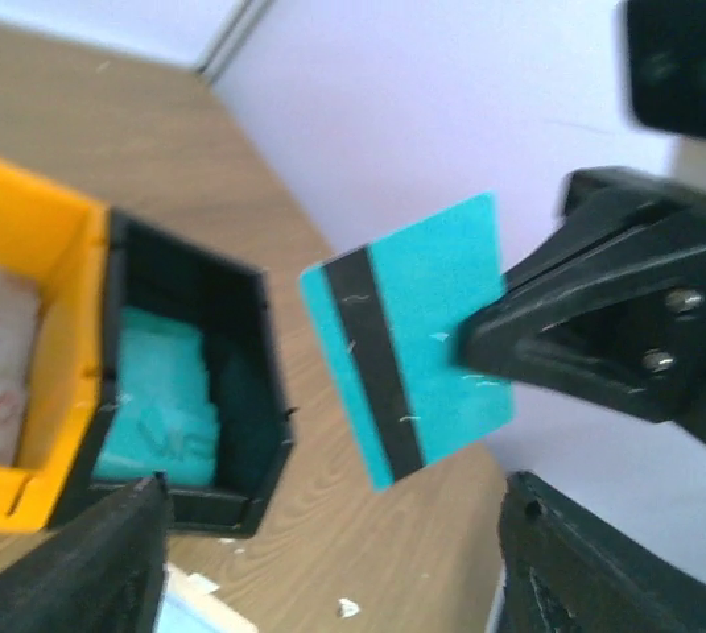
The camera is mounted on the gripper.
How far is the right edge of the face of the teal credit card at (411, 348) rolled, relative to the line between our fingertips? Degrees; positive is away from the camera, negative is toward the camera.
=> 20
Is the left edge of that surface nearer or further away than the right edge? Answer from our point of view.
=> nearer
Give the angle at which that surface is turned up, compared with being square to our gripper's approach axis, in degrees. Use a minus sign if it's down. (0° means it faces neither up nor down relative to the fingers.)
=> -2
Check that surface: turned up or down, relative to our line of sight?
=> down
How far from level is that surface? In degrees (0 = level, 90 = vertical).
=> 66 deg
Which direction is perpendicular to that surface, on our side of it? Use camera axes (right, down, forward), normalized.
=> (0.37, 0.43, -0.82)
